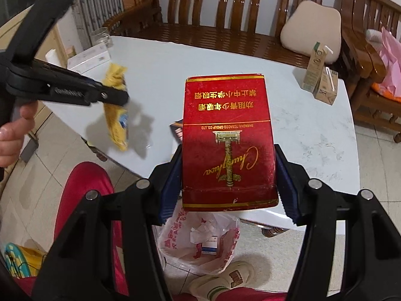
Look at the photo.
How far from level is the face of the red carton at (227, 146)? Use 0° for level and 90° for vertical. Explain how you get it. Normal (right, down, forward): (-0.21, -0.15, -0.97)
Up: (-0.09, -0.52, -0.85)
Result: 23°
